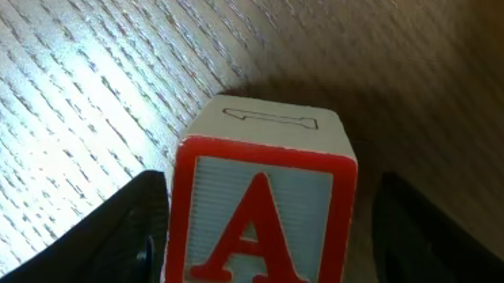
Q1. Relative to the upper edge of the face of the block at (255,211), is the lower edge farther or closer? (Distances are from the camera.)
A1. Farther

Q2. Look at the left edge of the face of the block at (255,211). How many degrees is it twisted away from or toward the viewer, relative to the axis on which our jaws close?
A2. 0°

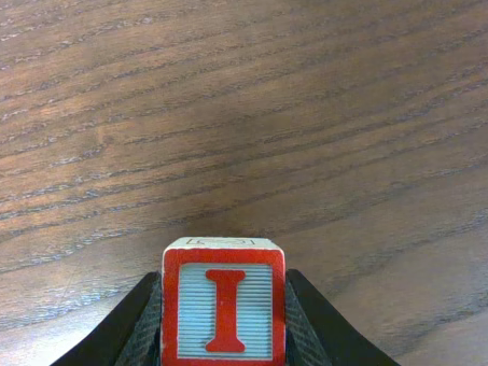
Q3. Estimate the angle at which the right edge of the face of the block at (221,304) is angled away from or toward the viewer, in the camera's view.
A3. 0°

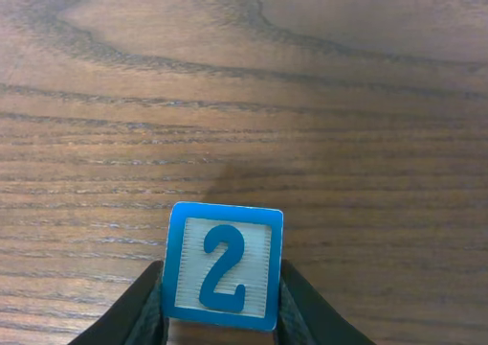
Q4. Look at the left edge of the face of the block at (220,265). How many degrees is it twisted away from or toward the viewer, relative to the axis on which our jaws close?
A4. Away by 4°

